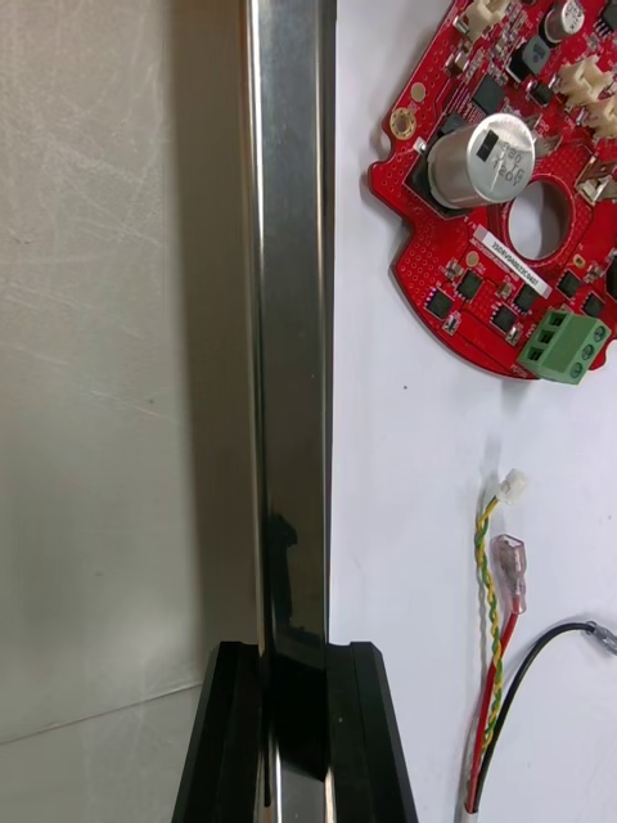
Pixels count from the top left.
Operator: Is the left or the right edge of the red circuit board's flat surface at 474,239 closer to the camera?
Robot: The left edge.
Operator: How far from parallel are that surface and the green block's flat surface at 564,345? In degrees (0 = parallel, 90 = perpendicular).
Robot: 64 degrees.
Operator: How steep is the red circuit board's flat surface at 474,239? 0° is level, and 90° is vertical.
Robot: 12 degrees.
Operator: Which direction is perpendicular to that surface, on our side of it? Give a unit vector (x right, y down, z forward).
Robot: x=0.23, y=0.22, z=-0.95
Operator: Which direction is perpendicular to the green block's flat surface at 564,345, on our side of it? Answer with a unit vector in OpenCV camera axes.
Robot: x=-0.65, y=-0.31, z=-0.70
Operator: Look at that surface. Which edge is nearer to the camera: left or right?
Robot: The right edge.
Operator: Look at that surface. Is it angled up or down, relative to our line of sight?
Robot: Up.
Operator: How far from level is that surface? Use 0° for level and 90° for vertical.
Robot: 72 degrees.
